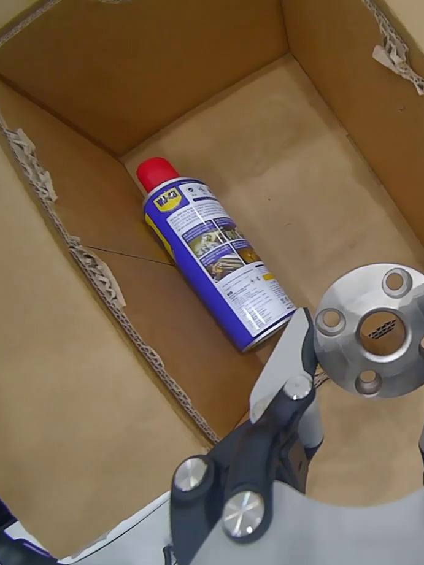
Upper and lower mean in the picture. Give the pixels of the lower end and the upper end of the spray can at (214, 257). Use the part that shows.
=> (269, 336) and (147, 160)
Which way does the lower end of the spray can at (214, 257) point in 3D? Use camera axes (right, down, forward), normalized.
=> (0.51, 0.82, -0.27)
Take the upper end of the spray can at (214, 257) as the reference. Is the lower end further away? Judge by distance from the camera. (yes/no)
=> no
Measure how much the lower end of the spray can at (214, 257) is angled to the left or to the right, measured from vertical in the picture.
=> 35 degrees to the right
